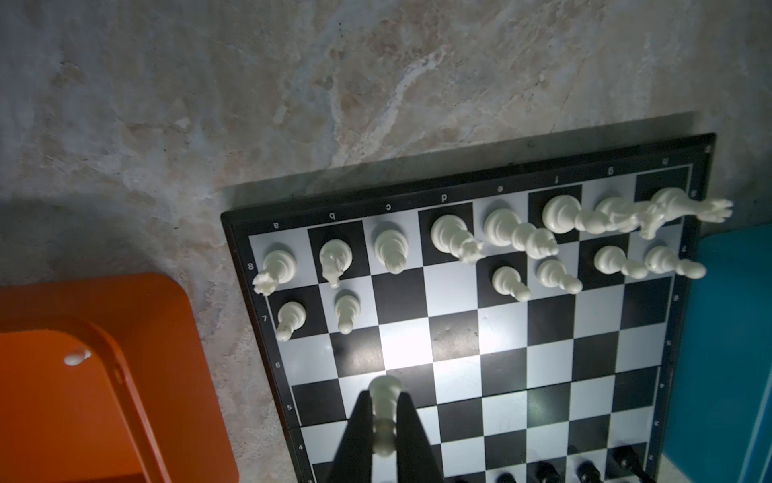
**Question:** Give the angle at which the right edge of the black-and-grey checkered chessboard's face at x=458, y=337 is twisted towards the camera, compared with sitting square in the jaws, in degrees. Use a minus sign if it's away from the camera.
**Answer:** -2

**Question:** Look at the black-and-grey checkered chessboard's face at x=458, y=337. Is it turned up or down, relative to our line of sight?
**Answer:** Down.

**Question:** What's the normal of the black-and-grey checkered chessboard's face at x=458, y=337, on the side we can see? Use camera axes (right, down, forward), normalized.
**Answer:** (0.07, 0.25, -0.97)

